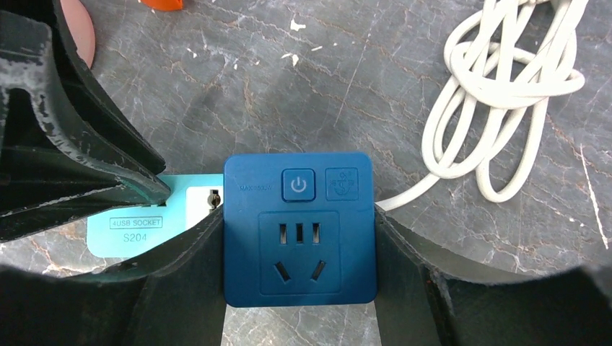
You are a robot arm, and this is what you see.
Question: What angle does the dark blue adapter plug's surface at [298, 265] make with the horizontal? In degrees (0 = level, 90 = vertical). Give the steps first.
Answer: Normal (right, down, forward): [0.00, -0.10, -0.99]
Up: [-0.04, -0.08, -1.00]
Result: 2°.

